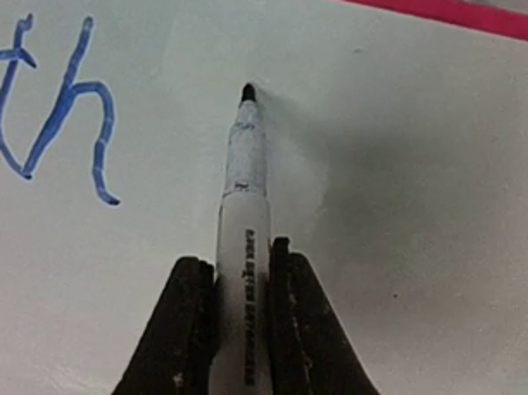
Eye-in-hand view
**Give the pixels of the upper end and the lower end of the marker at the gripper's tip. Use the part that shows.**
(249, 85) and (239, 394)

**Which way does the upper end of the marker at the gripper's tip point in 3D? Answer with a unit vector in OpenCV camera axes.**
[-0.01, -0.61, 0.80]

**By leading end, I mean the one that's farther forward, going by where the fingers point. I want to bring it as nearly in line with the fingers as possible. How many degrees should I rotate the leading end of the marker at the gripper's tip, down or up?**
turn it up by 10 degrees

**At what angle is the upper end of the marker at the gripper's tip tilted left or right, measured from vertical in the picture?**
right by 2 degrees

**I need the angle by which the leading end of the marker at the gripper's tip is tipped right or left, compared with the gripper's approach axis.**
right by 2 degrees

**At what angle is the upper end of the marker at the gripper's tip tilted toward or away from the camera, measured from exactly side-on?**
away from the camera by 53 degrees

